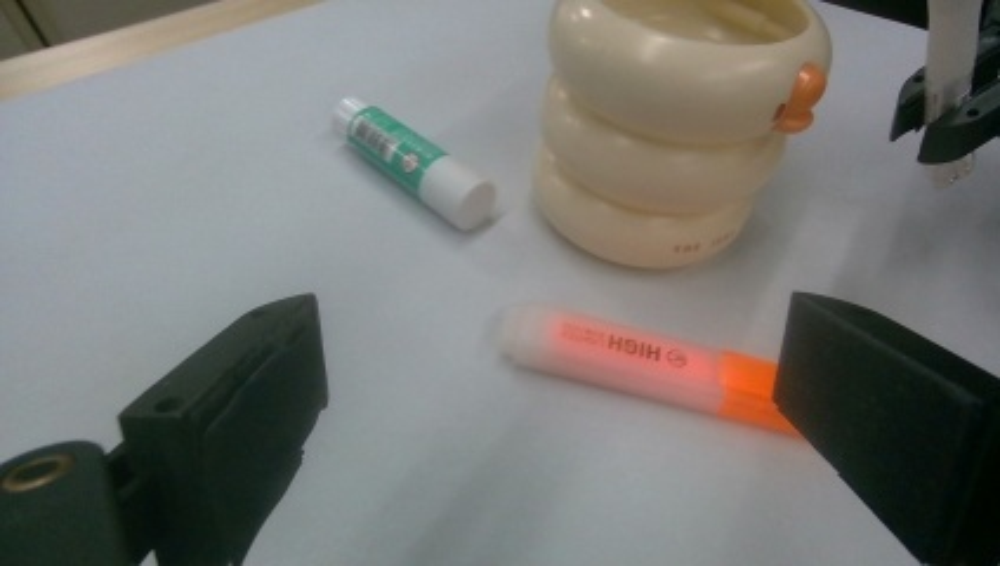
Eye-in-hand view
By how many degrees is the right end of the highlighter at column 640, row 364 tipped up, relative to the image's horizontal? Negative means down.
-15
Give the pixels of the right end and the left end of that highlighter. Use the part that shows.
column 804, row 408 and column 500, row 327
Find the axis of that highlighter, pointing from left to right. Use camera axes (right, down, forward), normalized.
x=0.96, y=0.25, z=-0.14
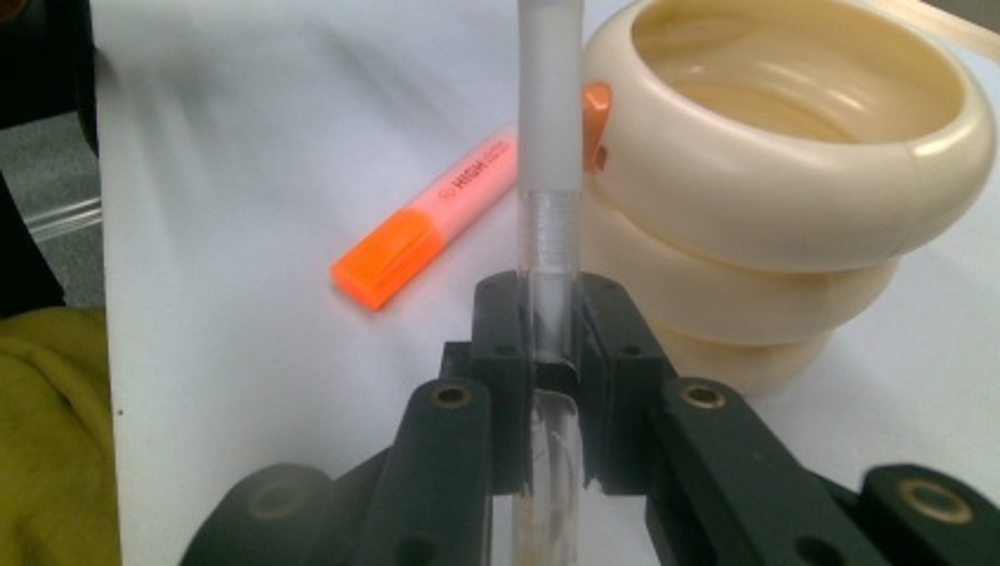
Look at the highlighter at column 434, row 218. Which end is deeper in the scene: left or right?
the right end
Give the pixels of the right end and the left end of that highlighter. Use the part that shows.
column 521, row 140 and column 347, row 296
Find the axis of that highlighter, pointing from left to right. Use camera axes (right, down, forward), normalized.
x=0.57, y=-0.64, z=0.51
